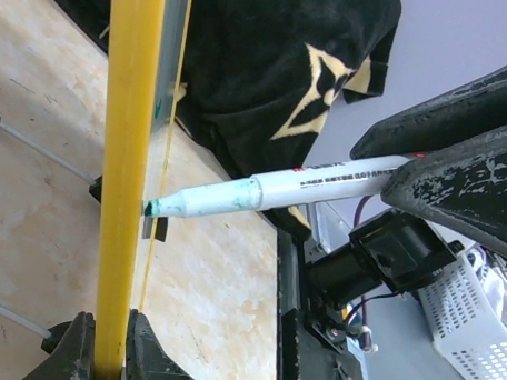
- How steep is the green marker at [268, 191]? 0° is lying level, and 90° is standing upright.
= 42 deg
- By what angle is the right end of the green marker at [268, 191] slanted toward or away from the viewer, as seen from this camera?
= 24 deg away
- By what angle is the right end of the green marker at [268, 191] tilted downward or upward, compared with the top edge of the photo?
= 8 deg up
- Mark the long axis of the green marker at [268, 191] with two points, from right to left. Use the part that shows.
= [415, 171] and [142, 209]
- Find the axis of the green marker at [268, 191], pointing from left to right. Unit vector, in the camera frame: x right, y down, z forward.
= x=0.93, y=-0.12, z=0.35
